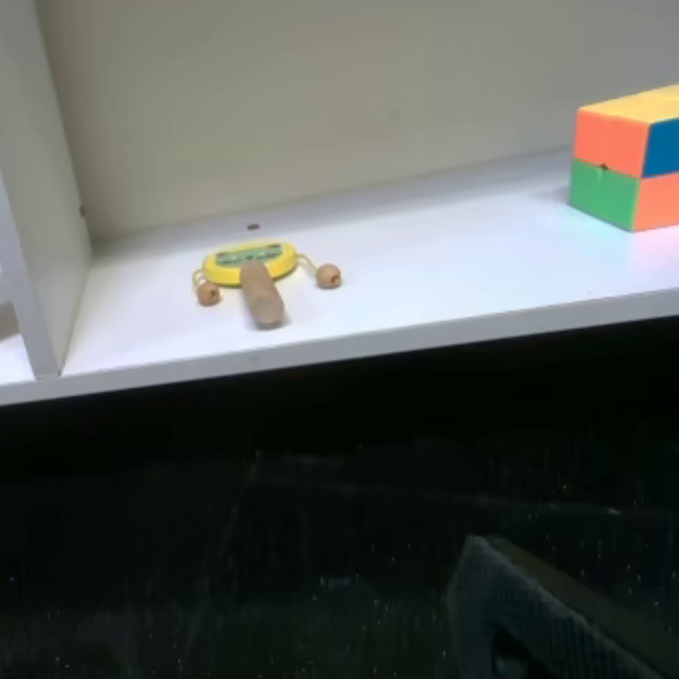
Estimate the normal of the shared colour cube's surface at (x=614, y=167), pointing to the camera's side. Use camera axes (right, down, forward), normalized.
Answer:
[-0.95, 0.21, -0.21]
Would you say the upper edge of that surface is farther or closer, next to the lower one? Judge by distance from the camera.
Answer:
Closer
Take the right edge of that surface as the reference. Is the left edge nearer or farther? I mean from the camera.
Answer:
Farther
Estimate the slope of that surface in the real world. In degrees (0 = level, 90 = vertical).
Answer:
88 degrees
